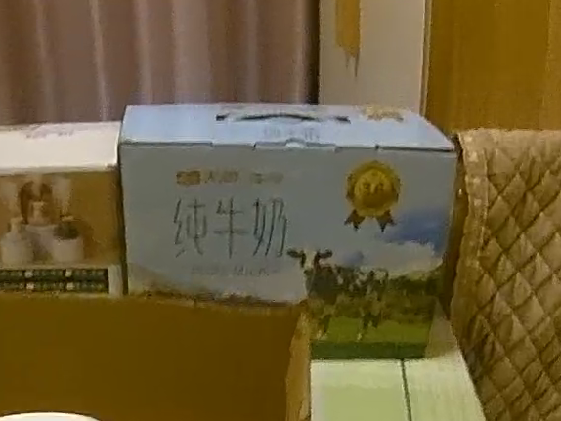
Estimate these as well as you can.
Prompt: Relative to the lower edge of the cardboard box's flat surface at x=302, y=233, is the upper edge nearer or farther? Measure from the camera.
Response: Nearer.

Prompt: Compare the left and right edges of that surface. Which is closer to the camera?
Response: Left.

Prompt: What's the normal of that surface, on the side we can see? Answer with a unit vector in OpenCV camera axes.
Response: x=0.14, y=0.38, z=-0.92

